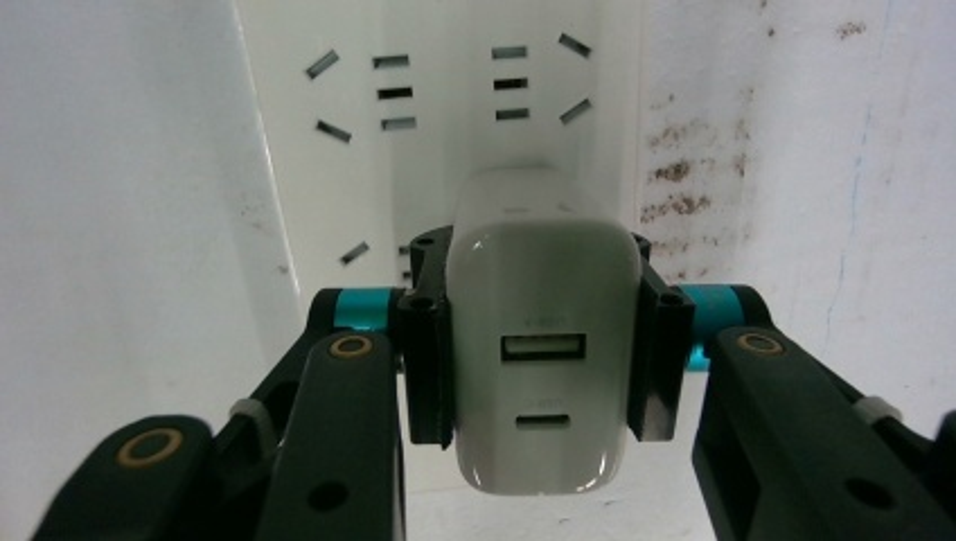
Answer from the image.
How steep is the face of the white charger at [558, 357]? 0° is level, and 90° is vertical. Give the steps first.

Normal (right, down, forward): x=0.04, y=0.35, z=-0.94
Up: x=0.09, y=0.35, z=-0.93
Result: 3 deg

